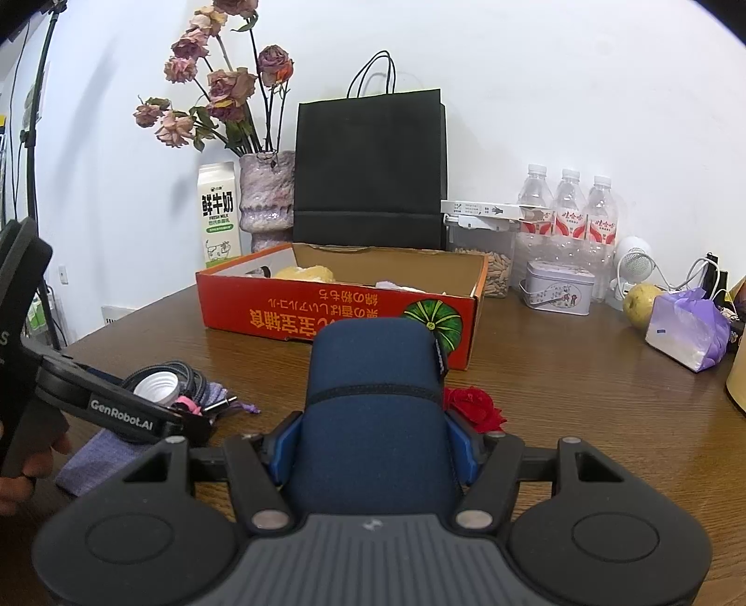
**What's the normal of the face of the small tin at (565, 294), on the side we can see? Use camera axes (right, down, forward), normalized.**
[-0.22, 0.26, -0.94]

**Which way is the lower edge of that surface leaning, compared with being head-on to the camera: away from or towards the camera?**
Away

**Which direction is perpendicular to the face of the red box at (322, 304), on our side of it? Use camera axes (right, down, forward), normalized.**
[-0.34, 0.35, -0.88]

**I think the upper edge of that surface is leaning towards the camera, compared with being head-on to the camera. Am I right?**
Yep

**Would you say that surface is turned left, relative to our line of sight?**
Yep

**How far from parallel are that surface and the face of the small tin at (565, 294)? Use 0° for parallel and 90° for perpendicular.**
9 degrees

